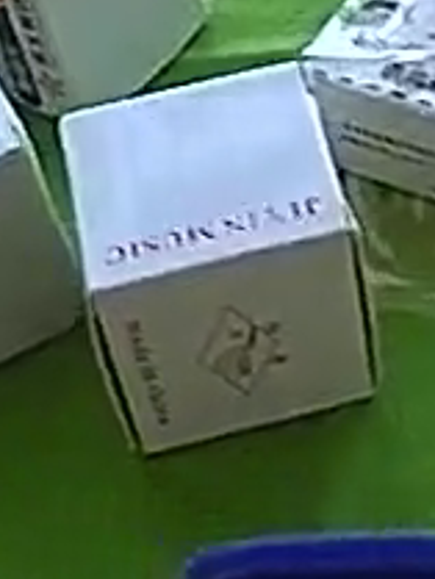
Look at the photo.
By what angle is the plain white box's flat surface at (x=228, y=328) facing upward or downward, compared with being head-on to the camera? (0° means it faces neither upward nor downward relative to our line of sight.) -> Down by 46°
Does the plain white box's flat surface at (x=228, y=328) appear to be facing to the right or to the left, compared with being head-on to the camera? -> Right
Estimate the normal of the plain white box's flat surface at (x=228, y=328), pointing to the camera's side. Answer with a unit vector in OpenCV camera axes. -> x=0.18, y=0.69, z=-0.70
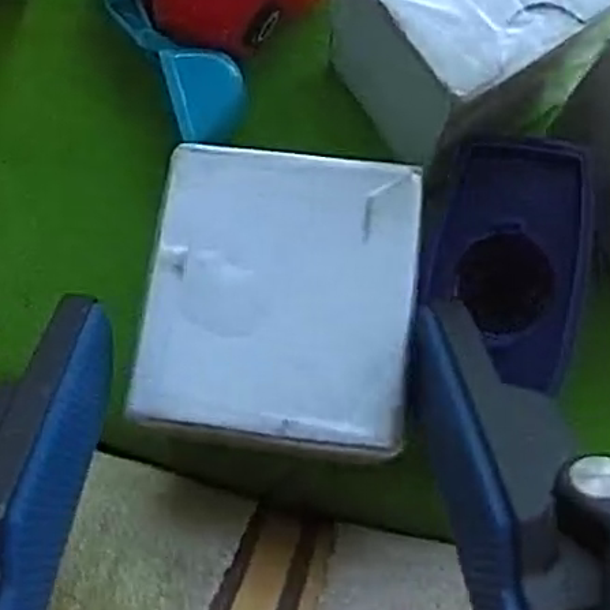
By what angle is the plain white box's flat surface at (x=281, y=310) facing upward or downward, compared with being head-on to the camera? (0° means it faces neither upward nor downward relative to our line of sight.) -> Up by 12°
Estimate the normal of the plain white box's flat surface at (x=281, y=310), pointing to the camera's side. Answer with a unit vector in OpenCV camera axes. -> x=-0.01, y=-0.21, z=-0.98
